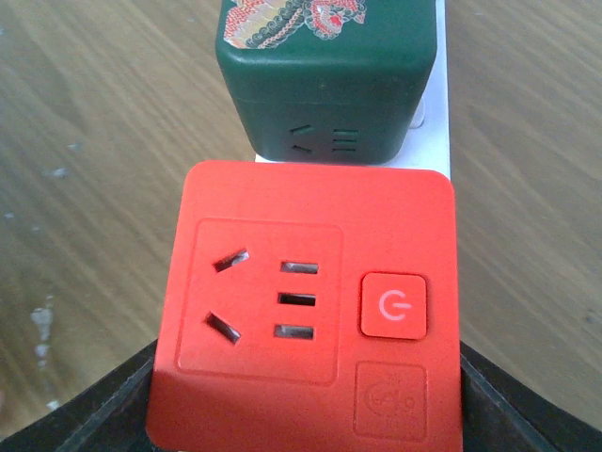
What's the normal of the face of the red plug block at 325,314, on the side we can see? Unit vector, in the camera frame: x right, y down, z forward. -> (-0.09, -0.25, -0.96)
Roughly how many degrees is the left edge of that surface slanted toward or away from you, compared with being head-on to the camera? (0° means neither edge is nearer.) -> 1 degree away.
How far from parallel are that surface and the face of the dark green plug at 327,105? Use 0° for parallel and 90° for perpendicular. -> 90 degrees.
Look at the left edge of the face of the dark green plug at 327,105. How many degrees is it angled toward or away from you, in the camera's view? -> 6 degrees away.
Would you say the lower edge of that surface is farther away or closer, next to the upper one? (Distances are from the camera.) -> Farther away.
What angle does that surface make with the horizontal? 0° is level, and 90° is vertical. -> 89 degrees.
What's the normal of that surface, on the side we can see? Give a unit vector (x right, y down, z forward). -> (-0.09, 0.96, -0.25)
